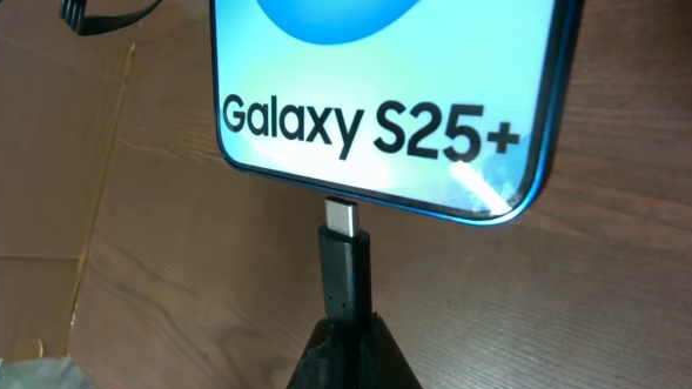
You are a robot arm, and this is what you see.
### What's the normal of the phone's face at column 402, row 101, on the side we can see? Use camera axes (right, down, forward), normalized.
x=-0.59, y=0.14, z=-0.80

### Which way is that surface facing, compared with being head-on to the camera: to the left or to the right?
Left.

